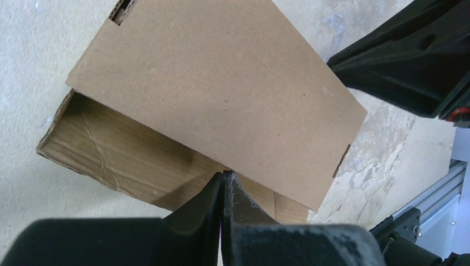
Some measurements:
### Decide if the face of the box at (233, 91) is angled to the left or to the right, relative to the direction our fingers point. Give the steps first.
Normal (right, down, forward): [0.49, 0.21, -0.85]
Fingers: [0.01, -0.74, 0.67]
Result: To the right.

